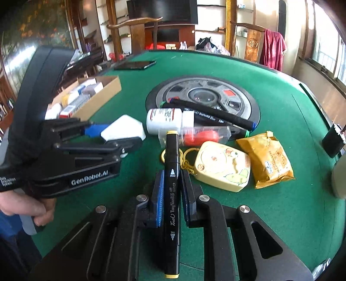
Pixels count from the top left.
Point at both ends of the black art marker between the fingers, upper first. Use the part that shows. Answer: 171,130 and 171,278
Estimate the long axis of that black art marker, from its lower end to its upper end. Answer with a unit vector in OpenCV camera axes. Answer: [-0.01, -0.82, 0.57]
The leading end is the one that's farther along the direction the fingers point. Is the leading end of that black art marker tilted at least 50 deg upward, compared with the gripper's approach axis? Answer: Nope.
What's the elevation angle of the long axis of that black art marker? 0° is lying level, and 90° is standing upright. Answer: 6 deg.
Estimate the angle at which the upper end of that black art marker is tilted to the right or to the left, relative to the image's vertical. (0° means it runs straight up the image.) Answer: 0 deg.
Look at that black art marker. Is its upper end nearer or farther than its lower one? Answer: Farther.
